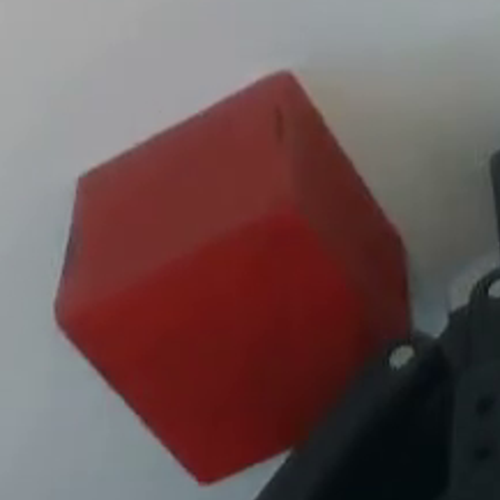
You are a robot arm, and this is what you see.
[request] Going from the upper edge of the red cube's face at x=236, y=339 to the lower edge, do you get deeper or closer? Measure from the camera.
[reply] Deeper.
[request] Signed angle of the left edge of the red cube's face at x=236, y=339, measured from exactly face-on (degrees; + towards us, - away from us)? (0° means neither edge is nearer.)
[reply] -2
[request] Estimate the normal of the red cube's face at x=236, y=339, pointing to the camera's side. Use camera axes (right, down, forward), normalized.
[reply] x=-0.03, y=0.56, z=-0.83
